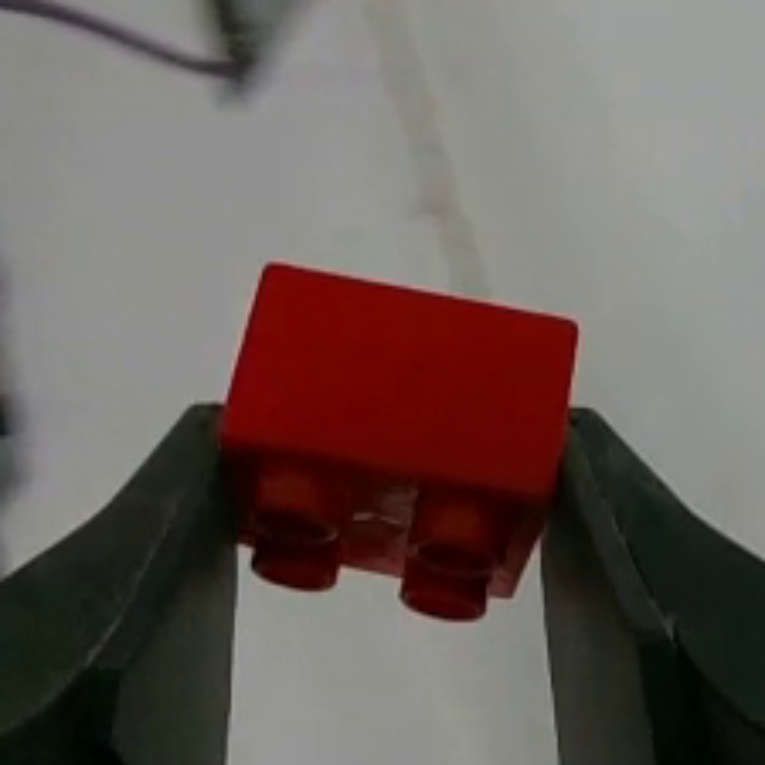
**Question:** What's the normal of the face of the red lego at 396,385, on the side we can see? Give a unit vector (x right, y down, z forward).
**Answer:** (0.03, -0.37, -0.93)

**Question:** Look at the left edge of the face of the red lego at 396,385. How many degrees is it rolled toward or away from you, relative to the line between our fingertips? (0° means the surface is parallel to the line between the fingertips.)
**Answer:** toward by 3°

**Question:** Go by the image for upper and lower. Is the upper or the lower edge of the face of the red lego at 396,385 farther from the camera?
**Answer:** upper

